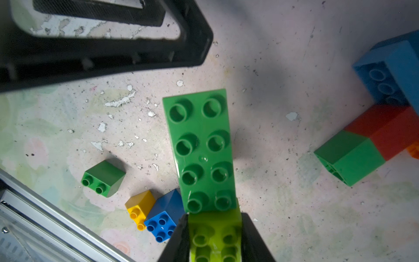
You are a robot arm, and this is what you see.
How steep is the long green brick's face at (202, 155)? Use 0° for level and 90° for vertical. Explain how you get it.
Normal (right, down, forward): x=0.00, y=0.26, z=-0.97
Up: x=-0.06, y=0.23, z=-0.97
Result: 4 deg

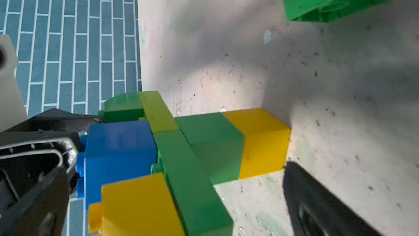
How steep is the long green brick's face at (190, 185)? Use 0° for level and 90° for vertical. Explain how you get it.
Normal (right, down, forward): x=0.09, y=-0.88, z=-0.46
Up: x=-0.89, y=0.10, z=-0.45
Result: 88 deg

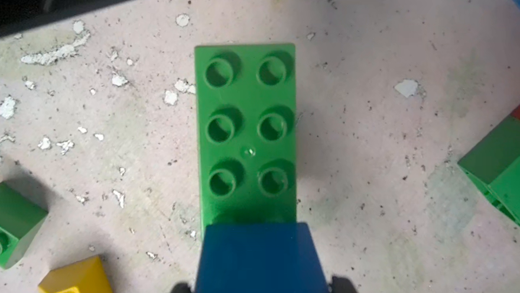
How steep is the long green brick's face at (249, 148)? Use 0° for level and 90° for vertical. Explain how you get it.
Normal (right, down, forward): x=0.05, y=0.24, z=-0.97
Up: x=0.02, y=0.27, z=-0.96
Result: 3 deg

